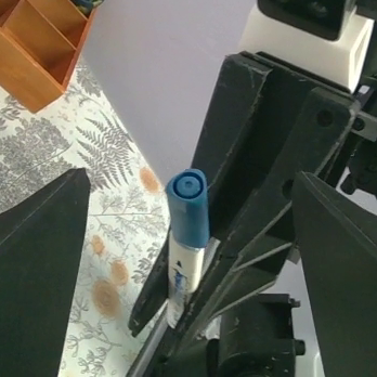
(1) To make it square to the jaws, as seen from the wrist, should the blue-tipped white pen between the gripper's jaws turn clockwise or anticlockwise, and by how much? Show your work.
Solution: Ends: upper column 195, row 169; lower column 177, row 328
Axis, lower to upper (right, down, forward): (0.06, -0.61, -0.79)
Fingers: (0.02, -0.85, 0.53)
Result: turn it anticlockwise by 4 degrees
